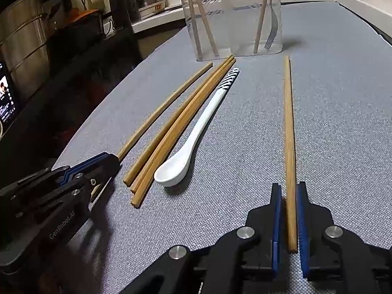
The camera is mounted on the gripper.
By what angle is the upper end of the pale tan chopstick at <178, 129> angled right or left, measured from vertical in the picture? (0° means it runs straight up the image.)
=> Right by 35 degrees
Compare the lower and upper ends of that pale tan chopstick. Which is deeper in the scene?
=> The upper end
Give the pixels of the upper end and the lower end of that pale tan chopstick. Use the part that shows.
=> <233, 58> and <132, 205>
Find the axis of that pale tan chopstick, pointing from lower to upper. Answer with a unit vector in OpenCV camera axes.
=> x=0.41, y=-0.70, z=0.59
